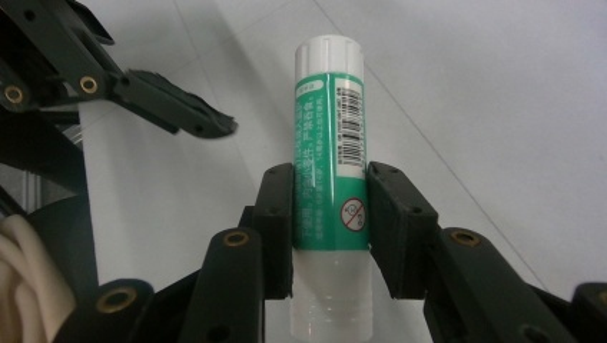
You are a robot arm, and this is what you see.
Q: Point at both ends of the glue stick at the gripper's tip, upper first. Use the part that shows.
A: column 329, row 35 and column 335, row 342
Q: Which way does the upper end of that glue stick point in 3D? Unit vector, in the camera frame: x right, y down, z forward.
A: x=-0.01, y=-0.99, z=0.14
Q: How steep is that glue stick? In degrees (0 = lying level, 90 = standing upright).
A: 13 degrees
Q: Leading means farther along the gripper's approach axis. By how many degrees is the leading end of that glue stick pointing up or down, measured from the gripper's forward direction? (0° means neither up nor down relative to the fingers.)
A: up by 64 degrees
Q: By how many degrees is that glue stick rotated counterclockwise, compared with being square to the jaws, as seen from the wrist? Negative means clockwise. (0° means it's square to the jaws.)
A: 1
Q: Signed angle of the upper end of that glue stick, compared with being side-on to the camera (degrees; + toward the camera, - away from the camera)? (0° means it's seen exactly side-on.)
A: -7
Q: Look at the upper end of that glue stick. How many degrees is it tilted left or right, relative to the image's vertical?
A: left by 1 degree
